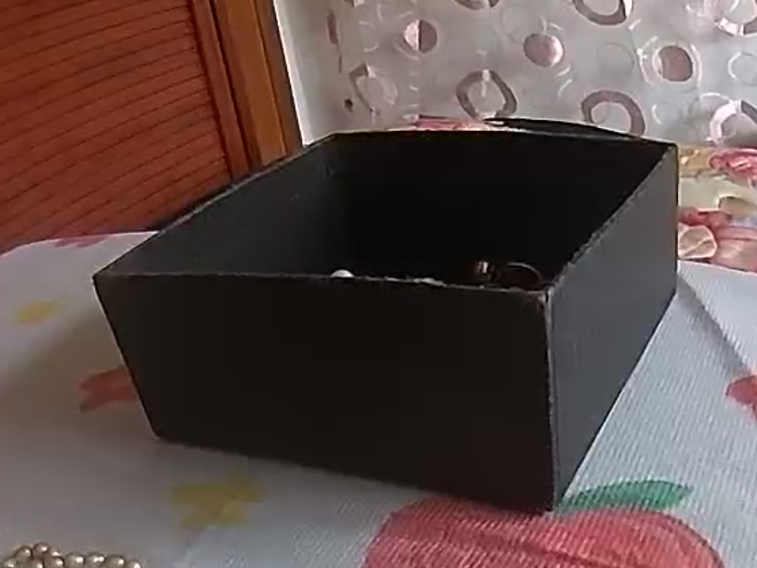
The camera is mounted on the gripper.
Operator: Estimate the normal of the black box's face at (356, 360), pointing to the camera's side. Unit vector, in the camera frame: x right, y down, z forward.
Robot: (-0.47, 0.43, -0.77)
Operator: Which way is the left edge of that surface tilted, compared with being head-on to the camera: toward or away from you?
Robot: Away.
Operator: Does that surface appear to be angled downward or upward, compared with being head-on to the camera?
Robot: Down.
